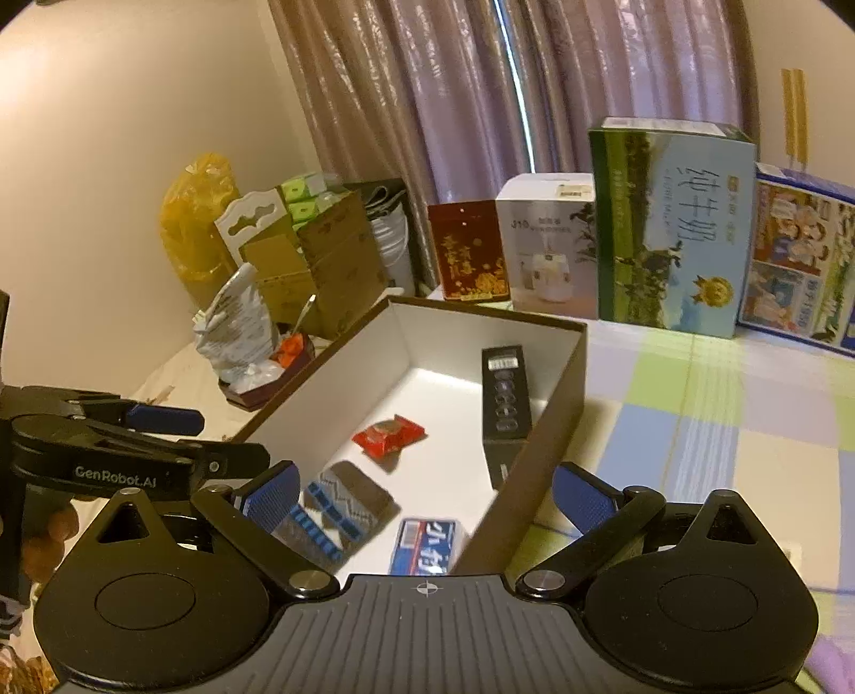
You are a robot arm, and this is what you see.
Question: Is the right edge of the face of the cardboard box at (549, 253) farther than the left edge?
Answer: No.

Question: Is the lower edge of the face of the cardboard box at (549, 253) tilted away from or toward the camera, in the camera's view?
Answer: Away.

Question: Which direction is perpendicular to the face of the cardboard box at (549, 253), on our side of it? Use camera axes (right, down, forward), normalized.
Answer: x=-0.47, y=0.61, z=-0.63

